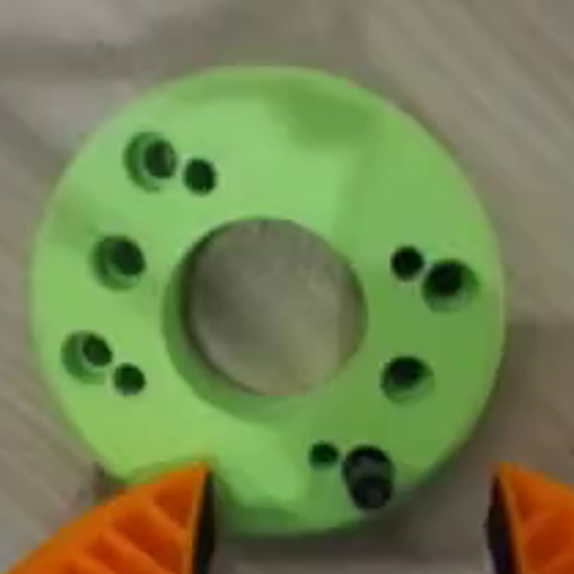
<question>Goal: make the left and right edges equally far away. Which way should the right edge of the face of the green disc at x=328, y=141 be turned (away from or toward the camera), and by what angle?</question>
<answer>turn it away from the camera by 2°</answer>
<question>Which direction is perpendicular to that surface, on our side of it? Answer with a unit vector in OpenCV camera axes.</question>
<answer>(-0.07, 0.15, -0.99)</answer>
